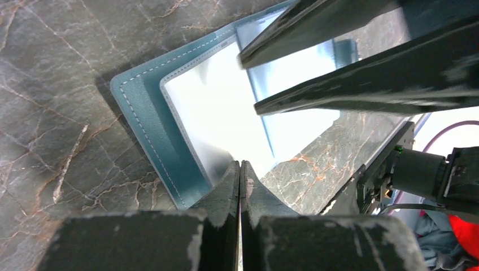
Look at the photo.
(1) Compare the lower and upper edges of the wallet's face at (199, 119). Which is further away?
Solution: The lower edge
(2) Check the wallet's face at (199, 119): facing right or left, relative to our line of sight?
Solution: Right
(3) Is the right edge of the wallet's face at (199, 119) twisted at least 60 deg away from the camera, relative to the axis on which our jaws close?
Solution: No
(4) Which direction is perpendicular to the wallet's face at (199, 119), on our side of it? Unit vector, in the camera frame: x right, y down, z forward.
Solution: [0.63, 0.19, -0.75]
